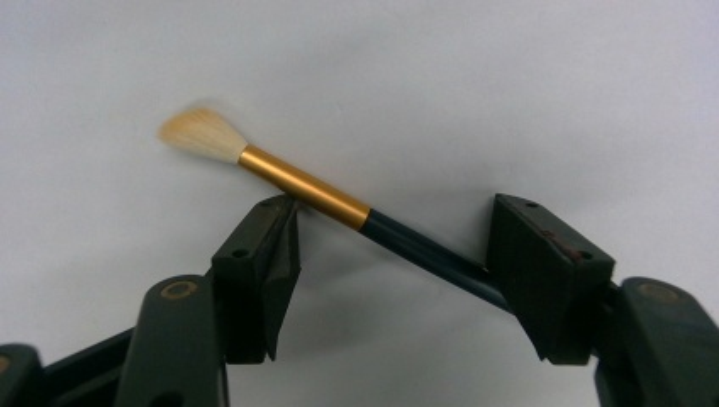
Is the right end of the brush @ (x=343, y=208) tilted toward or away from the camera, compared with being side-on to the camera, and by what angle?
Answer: 6 deg away from the camera
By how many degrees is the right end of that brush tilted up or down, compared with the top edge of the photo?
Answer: 28 deg down
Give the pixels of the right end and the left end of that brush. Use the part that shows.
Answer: (x=513, y=299) and (x=168, y=114)
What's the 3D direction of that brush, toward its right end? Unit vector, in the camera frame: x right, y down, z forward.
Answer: x=0.87, y=0.47, z=0.11
